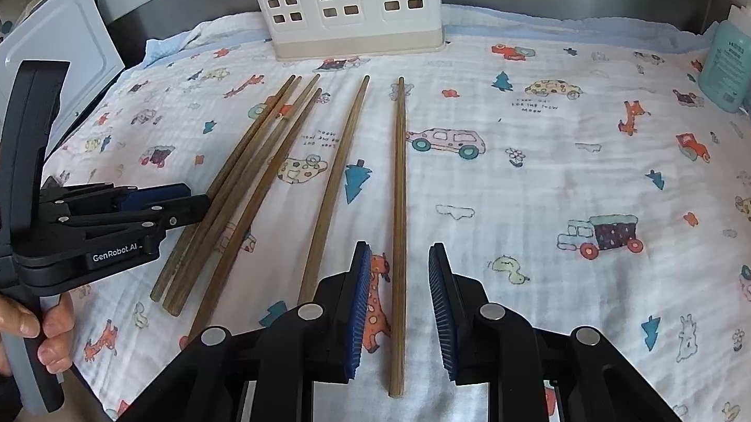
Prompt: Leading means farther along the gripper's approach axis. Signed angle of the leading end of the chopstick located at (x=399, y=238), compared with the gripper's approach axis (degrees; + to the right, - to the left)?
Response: 1

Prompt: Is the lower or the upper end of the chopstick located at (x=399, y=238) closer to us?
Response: the lower end

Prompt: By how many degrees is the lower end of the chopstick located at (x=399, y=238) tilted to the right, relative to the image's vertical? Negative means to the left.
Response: 0

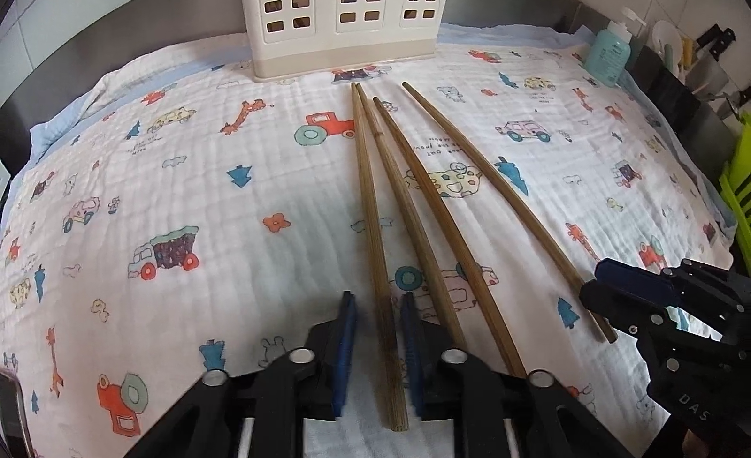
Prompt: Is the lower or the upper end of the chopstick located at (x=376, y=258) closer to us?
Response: the lower end

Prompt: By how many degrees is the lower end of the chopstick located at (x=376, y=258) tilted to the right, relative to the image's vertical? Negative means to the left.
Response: 8

